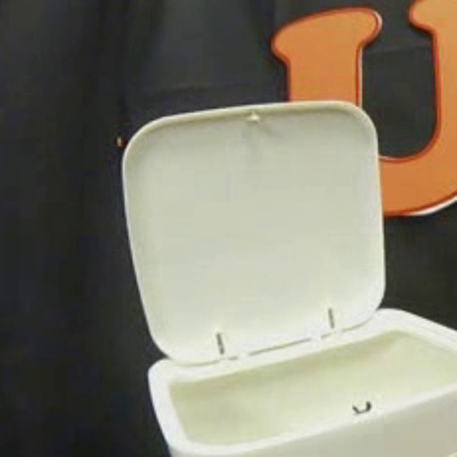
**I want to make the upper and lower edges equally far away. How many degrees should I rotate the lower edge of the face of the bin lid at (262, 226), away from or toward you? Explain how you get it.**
Normal (right, down, forward): [0.28, 0.12, -0.95]
Result: turn it toward me by 7 degrees

